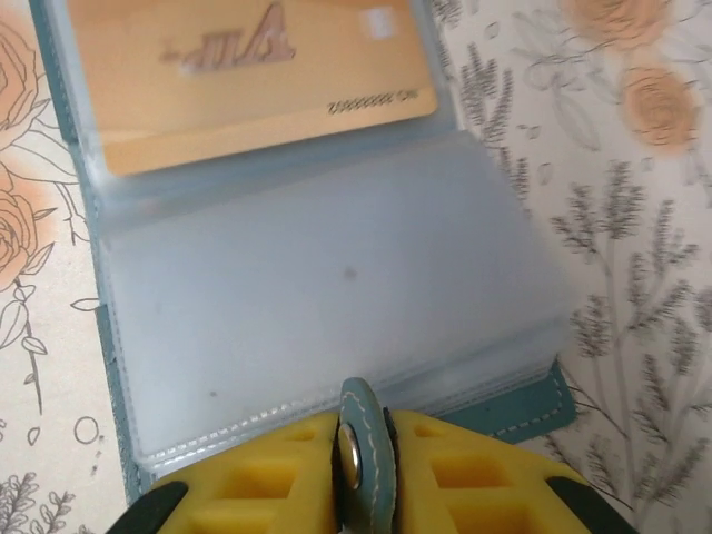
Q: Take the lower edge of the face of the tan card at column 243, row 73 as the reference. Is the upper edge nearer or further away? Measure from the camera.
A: further away
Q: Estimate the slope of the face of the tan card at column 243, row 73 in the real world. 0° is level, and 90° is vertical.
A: 2 degrees
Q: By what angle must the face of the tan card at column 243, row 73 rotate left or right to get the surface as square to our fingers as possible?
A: turn it 12 degrees left
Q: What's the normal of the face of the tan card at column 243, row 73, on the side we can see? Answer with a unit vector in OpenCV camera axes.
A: x=0.17, y=-0.11, z=-0.98
